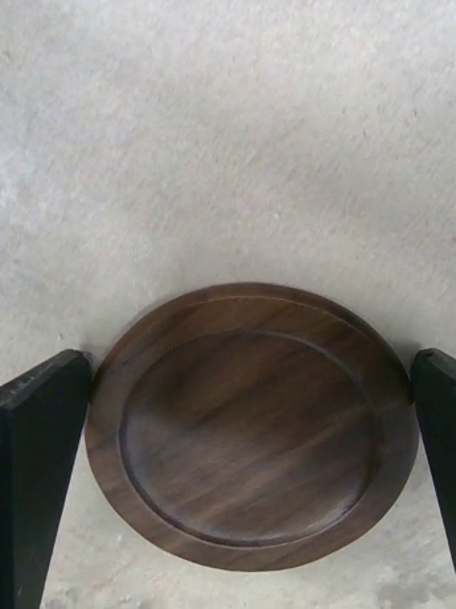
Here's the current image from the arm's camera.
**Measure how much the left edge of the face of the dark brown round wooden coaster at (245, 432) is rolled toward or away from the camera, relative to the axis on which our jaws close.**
Away from the camera by 1°.

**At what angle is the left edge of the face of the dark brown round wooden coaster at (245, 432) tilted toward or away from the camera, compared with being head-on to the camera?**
Away from the camera by 2°.

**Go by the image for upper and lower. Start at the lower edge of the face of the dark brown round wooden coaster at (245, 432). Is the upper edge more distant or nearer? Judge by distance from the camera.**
Nearer.

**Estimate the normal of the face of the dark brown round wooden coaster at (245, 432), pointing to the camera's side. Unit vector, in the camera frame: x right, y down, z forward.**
[-0.06, 0.35, -0.94]

